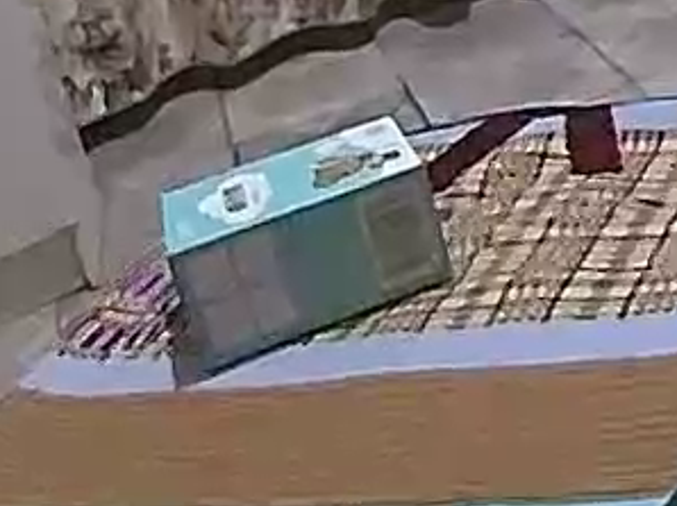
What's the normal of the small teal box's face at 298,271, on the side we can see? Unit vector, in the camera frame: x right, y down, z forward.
x=0.12, y=0.28, z=-0.95
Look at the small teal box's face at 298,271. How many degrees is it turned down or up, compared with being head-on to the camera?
17° down
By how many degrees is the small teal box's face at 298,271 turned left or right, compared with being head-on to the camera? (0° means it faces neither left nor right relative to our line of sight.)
6° right
